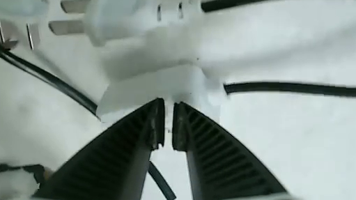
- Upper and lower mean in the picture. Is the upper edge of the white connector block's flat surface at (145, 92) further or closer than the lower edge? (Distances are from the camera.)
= Further.
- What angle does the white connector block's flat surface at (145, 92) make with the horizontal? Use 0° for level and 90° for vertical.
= 81°.
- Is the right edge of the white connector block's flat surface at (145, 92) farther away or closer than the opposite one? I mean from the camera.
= Closer.
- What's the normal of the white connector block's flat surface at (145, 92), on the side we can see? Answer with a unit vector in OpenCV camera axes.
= x=-0.43, y=-0.58, z=-0.69
